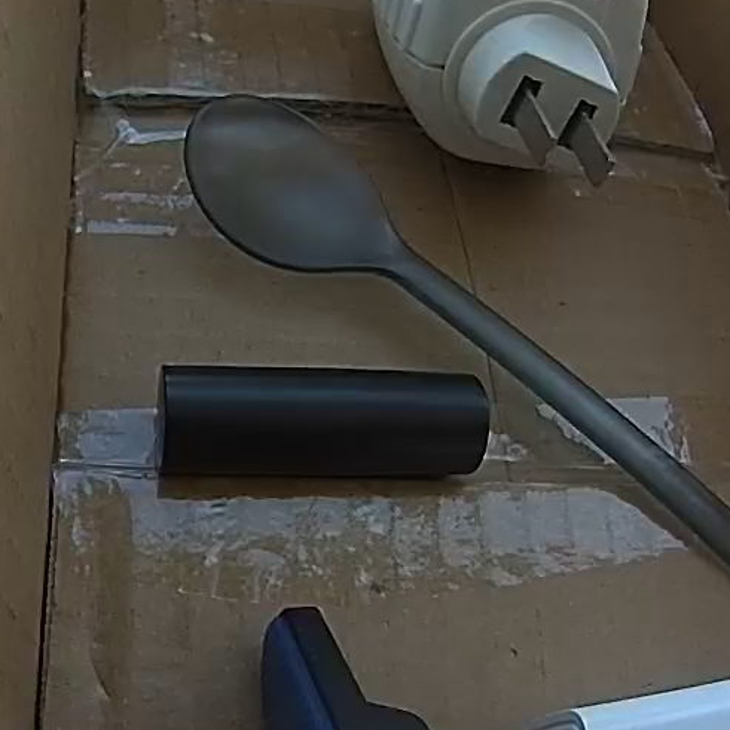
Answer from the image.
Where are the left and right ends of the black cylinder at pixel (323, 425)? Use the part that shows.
(155, 416) and (491, 434)
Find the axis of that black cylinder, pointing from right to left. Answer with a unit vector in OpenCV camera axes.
[-0.97, -0.06, -0.23]
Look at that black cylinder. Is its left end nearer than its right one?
Yep.
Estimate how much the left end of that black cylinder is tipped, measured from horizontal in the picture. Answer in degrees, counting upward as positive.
3
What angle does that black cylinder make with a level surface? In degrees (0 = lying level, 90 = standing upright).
1 degree.
